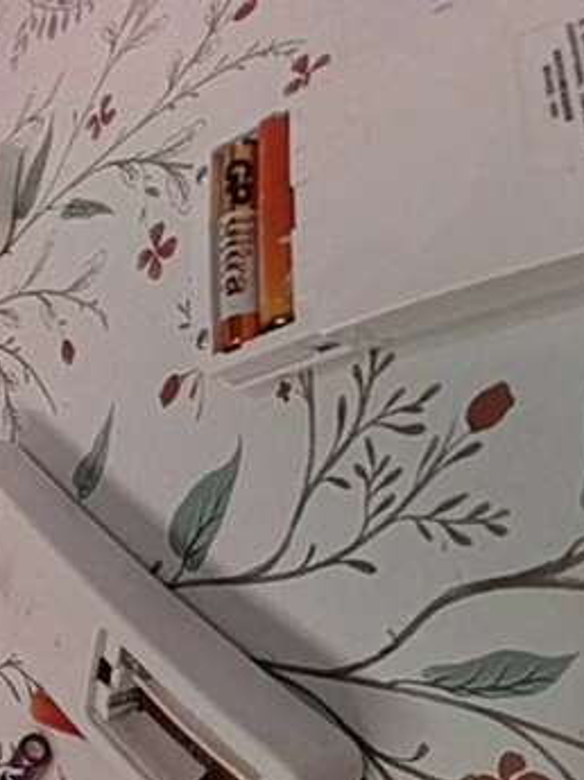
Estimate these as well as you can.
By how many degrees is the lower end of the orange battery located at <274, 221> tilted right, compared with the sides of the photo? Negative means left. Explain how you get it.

Ends: lower <277, 327>; upper <276, 114>
Result: 0

